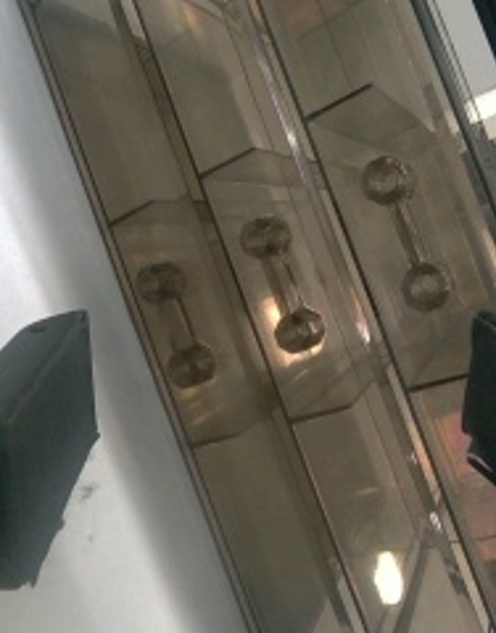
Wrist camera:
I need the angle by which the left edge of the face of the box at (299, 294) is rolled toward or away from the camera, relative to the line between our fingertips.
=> Away from the camera by 25°.
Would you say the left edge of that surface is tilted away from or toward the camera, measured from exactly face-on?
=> Away from the camera.
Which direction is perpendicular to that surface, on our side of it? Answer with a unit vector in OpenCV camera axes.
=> x=-0.40, y=0.16, z=-0.90
